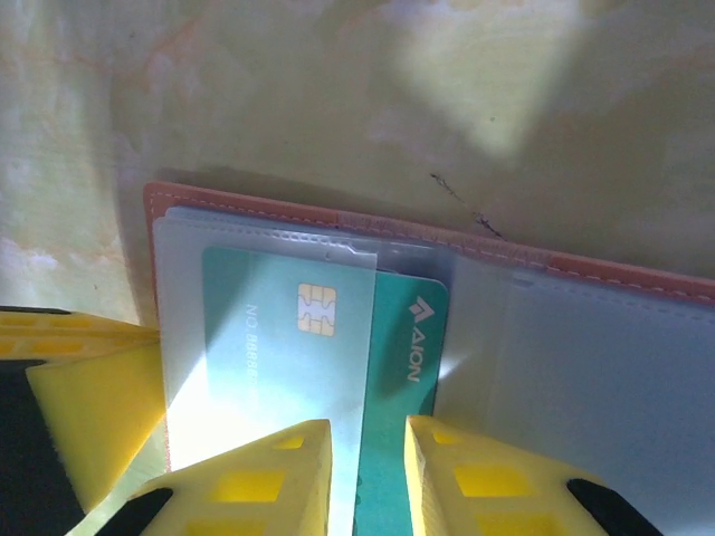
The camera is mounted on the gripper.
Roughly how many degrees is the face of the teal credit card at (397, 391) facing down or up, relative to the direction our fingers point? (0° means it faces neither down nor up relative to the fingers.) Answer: Up by 6°.
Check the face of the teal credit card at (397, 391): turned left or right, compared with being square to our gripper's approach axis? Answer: Left.
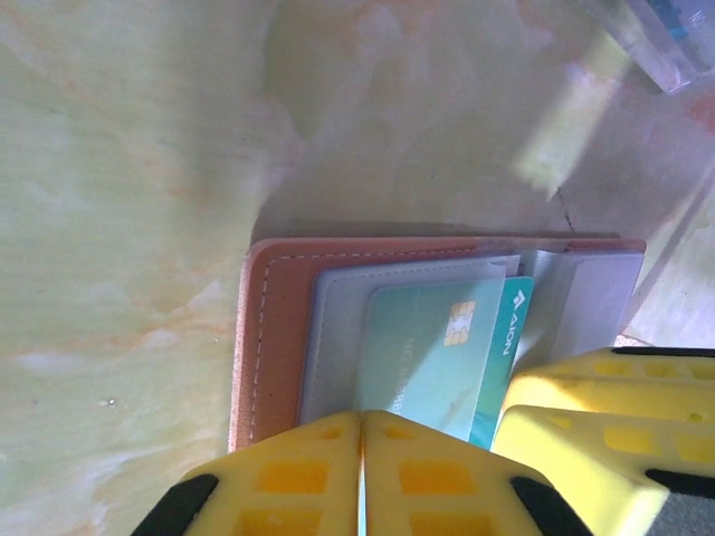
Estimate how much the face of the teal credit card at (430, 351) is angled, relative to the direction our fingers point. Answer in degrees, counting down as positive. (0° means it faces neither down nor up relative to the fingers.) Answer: -9
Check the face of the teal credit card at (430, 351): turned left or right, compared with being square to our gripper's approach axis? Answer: Right.
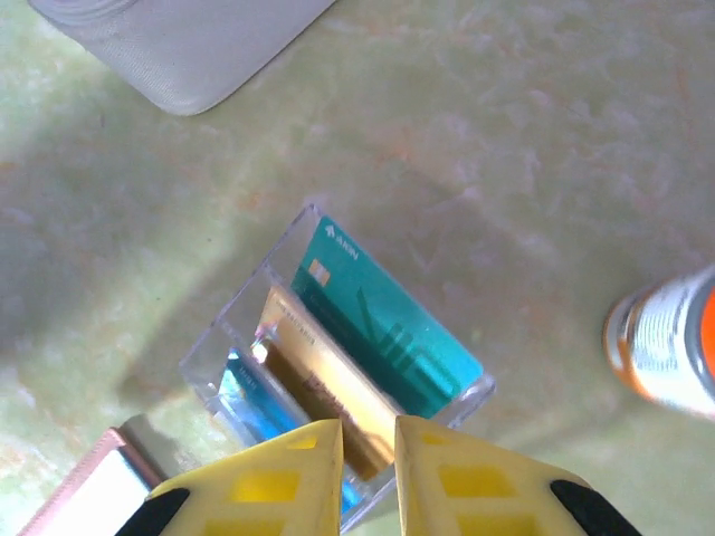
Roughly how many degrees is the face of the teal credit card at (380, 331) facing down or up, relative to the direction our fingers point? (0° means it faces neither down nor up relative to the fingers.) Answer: Up by 4°.
